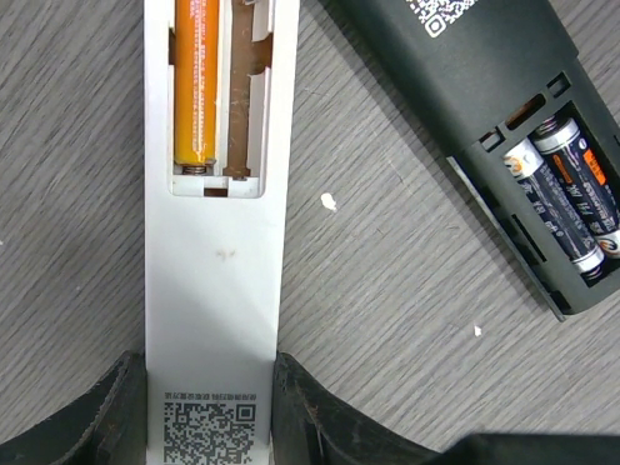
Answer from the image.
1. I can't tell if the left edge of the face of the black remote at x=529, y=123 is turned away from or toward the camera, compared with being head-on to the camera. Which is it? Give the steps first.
Normal (right, down, forward): [0.21, 0.13, -0.97]
Result: Toward.
